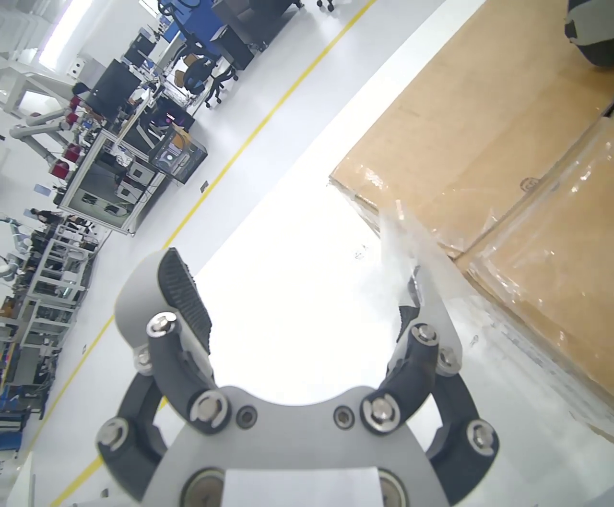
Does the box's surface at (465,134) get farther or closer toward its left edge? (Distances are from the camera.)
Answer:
Farther
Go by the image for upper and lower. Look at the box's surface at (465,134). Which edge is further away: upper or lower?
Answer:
Upper
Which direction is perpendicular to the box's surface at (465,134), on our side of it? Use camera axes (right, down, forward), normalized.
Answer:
[-0.56, -0.36, -0.75]
